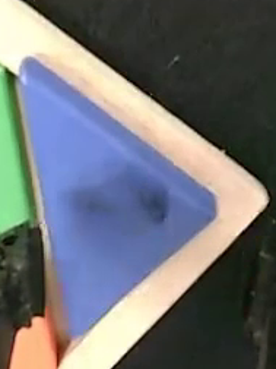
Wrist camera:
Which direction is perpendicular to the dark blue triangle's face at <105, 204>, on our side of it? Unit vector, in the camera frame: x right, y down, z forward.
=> [-0.03, 0.45, -0.89]
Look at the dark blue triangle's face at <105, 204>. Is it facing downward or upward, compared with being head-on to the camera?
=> Down.
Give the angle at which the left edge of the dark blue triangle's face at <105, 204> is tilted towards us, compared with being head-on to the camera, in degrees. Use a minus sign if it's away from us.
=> -5
